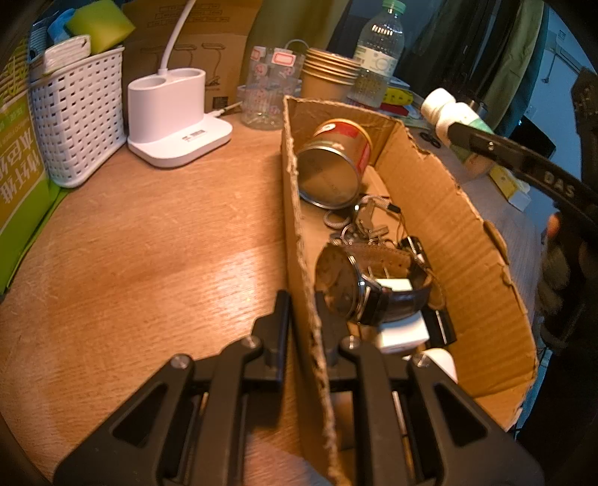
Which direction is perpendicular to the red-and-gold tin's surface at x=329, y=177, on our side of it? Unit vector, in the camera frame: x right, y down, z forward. [-0.27, 0.75, -0.61]
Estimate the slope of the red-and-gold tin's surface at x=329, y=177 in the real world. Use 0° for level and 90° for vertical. 87 deg
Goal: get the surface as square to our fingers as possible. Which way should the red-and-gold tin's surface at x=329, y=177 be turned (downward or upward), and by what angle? turn it 35 deg up
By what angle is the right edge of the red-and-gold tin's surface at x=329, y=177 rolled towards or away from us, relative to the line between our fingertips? 16 deg towards
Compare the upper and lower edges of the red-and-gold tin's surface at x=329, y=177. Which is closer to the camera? upper
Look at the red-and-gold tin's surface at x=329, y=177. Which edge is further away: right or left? left
